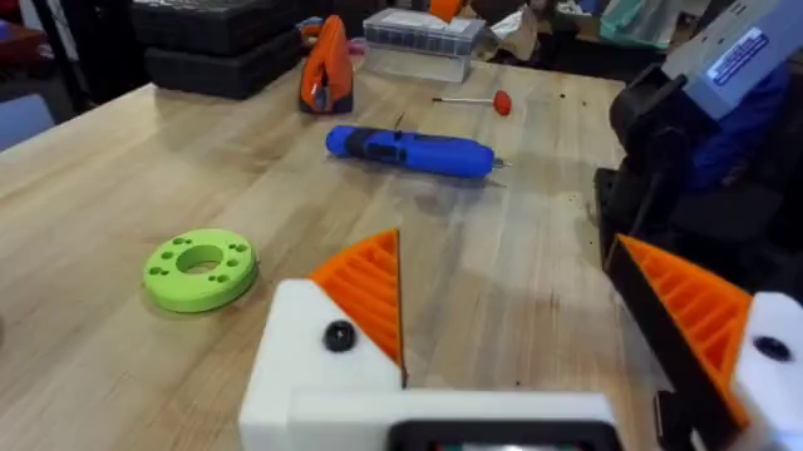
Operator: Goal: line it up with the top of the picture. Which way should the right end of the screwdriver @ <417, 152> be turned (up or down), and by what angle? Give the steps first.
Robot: Ends: right <508, 165>; left <326, 138>
Result: Turn it 8 degrees up
